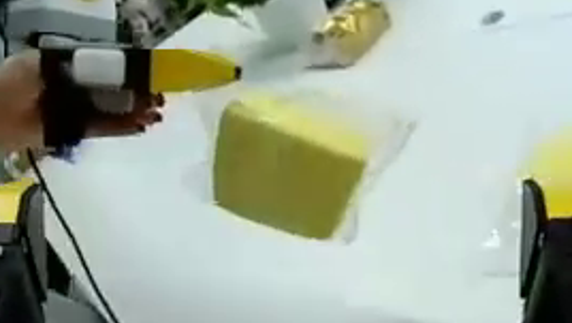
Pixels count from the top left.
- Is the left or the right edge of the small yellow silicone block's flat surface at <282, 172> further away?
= Left.
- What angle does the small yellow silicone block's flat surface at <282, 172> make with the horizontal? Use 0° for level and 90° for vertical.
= 75°.
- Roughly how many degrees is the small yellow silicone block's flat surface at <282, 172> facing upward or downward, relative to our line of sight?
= Down by 29°.
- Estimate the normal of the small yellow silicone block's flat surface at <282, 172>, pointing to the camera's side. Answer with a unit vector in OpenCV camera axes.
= (-0.38, 0.43, -0.82)
